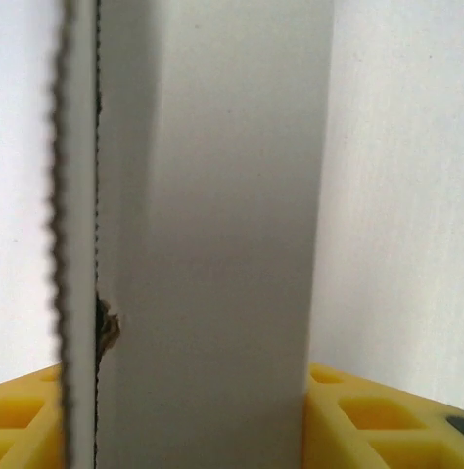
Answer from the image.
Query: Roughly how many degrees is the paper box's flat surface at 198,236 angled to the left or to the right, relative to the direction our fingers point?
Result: 4° right
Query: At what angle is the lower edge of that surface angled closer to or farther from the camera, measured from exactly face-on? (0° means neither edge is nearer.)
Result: 5° farther
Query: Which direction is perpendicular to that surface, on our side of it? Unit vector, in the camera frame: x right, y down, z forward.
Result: [0.15, 0.07, -0.99]
